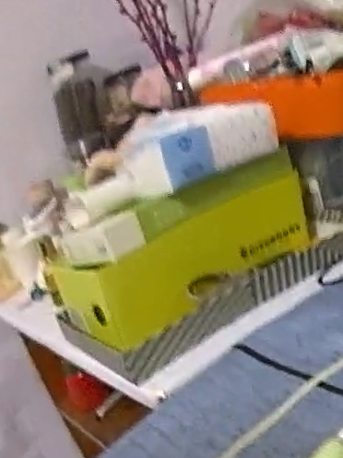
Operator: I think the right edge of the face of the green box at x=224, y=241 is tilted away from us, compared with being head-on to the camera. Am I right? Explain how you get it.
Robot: Normal (right, down, forward): x=0.53, y=0.05, z=-0.85
Result: yes
